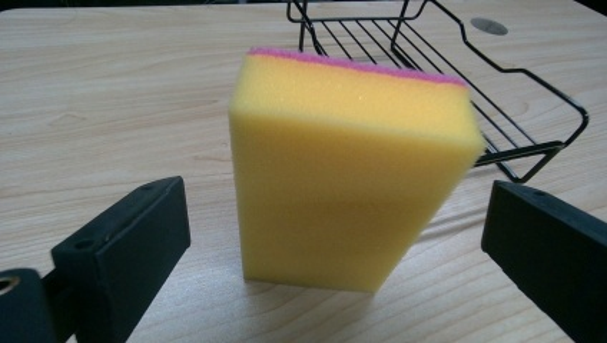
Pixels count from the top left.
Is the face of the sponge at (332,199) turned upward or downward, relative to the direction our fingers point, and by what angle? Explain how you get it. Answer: Normal (right, down, forward): x=-0.08, y=0.74, z=-0.66
Fingers: x=0.00, y=-0.30, z=0.95
Result: 31° down
